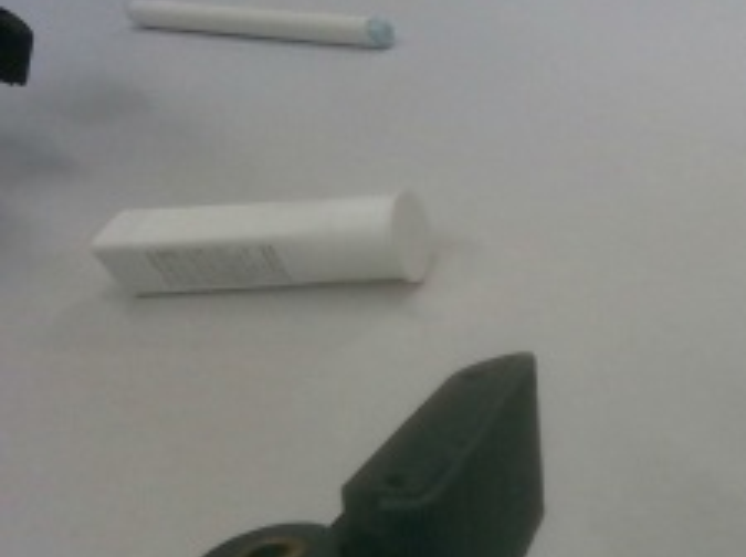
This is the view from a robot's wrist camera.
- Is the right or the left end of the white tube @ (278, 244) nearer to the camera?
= Right
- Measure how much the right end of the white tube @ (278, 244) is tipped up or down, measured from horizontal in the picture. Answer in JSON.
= {"direction": "up", "degrees": 3}
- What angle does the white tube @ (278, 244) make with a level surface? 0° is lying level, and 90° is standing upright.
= 1 degree
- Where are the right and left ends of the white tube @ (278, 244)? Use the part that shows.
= (430, 237) and (94, 253)
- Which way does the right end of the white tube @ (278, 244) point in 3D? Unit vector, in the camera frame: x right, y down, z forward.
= x=0.89, y=-0.06, z=-0.44
